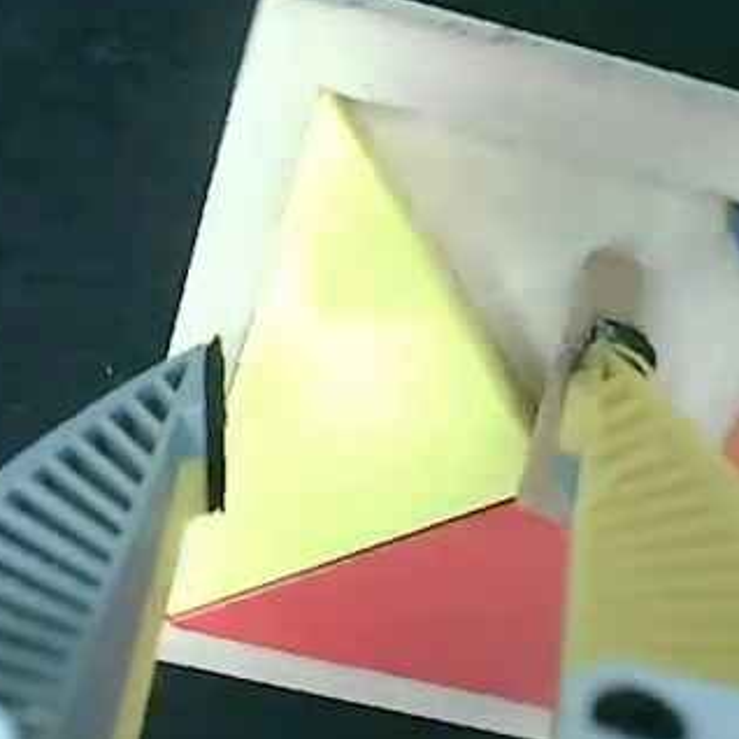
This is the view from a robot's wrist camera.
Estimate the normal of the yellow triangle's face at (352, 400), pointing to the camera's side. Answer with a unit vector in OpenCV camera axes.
[-0.04, 0.63, -0.77]
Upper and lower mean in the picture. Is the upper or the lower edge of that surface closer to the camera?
The upper edge
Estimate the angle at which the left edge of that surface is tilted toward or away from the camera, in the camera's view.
4 degrees away from the camera
